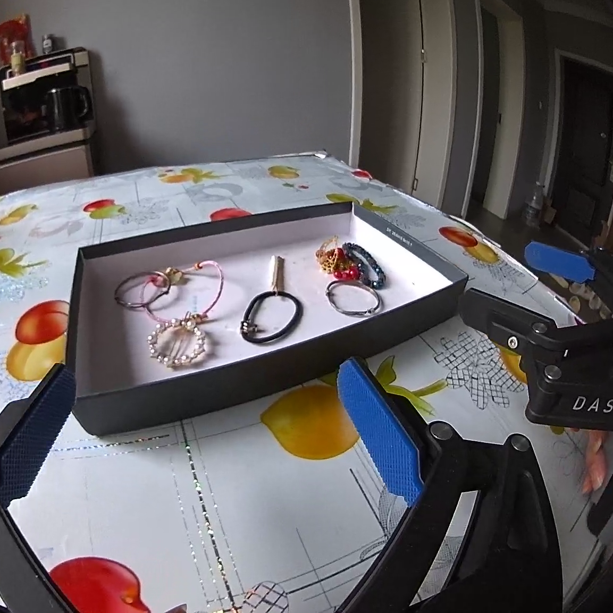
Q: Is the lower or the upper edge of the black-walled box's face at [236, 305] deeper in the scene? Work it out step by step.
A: Normal (right, down, forward): [0.12, -0.77, -0.63]
Result: The upper edge
